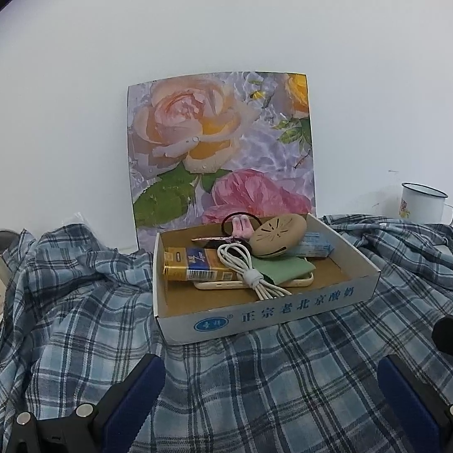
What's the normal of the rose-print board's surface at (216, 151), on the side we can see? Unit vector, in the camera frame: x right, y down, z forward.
x=0.07, y=0.11, z=-0.99
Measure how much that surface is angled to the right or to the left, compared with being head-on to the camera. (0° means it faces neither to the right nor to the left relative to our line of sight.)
2° to the right.
